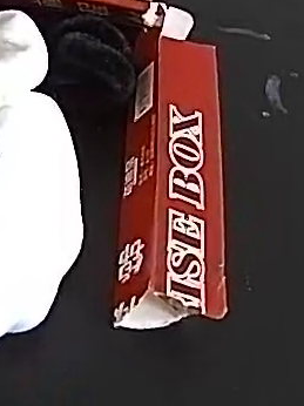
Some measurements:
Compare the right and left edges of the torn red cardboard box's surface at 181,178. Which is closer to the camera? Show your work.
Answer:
Normal (right, down, forward): [0.13, -0.56, -0.82]
Result: Left.
